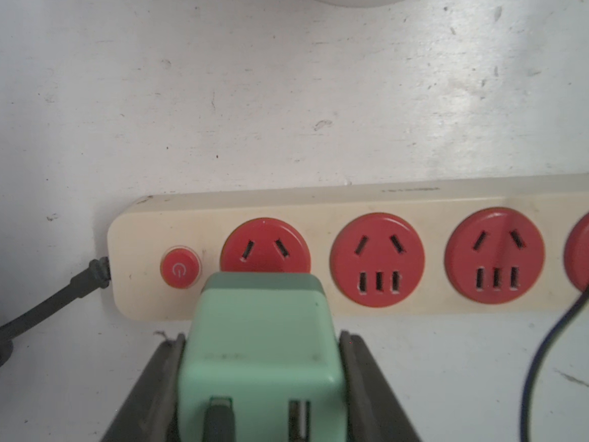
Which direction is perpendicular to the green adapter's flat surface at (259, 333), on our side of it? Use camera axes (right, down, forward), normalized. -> x=0.03, y=-0.91, z=-0.41
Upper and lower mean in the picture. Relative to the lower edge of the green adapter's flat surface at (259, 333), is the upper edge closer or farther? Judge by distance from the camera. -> farther
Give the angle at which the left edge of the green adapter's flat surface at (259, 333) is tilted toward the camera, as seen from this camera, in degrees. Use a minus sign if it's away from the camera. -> 1
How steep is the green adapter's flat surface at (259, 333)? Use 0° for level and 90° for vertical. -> 86°
